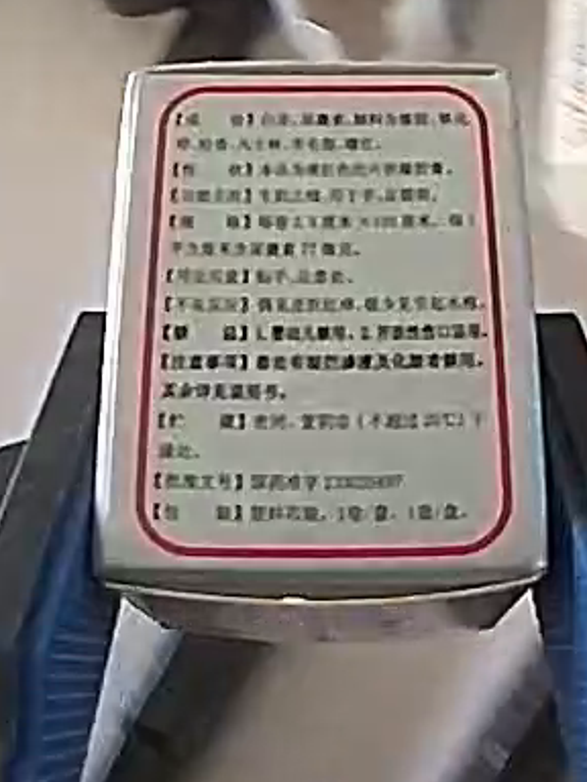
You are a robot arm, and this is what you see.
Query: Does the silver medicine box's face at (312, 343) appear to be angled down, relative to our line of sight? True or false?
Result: False
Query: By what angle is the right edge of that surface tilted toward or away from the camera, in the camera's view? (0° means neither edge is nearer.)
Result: Toward by 3°
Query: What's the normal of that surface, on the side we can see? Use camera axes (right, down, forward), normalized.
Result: [-0.07, -0.30, -0.95]
